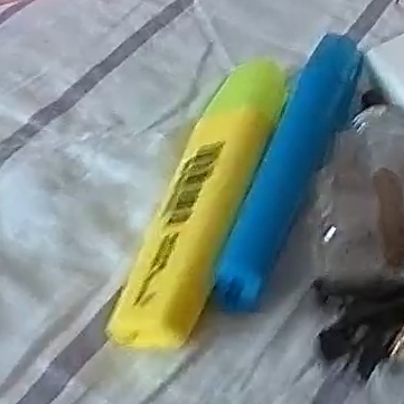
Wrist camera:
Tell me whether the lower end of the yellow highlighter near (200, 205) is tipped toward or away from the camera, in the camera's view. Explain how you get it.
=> Ends: lower (135, 351); upper (263, 56)
Axis, upper to lower (right, down, forward): (-0.33, 0.77, -0.55)
Result: toward the camera
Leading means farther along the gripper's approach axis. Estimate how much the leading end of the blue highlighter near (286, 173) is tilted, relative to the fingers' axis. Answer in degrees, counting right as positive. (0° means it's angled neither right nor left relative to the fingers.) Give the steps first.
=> Ends: upper (347, 37); lower (222, 307)
Axis, lower to upper (right, down, forward): (0.40, -0.72, 0.56)
Fingers: (-0.07, -0.38, 0.92)
Result: 30
